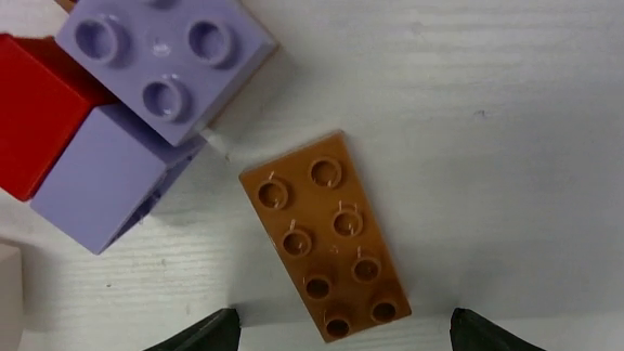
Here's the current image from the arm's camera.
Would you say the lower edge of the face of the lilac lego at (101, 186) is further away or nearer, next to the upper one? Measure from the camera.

Further away

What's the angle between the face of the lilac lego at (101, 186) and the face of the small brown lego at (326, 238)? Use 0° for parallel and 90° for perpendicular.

2 degrees

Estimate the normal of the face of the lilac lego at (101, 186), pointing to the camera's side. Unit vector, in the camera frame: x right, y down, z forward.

(-0.06, 0.26, -0.96)

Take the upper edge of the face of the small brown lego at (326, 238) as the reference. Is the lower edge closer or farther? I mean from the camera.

Farther

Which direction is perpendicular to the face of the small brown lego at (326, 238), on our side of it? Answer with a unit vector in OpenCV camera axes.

(-0.06, 0.24, -0.97)

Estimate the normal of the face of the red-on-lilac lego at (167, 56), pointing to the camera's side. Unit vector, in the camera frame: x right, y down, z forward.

(-0.04, 0.25, -0.97)

